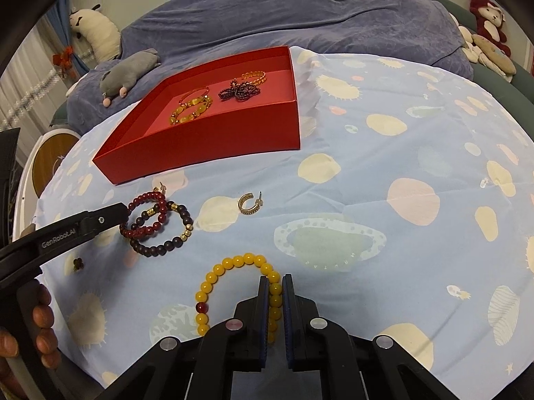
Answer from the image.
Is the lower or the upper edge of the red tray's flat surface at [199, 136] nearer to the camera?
upper

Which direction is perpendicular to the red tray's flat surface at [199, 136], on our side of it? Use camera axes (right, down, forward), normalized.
(-0.05, 0.81, -0.59)

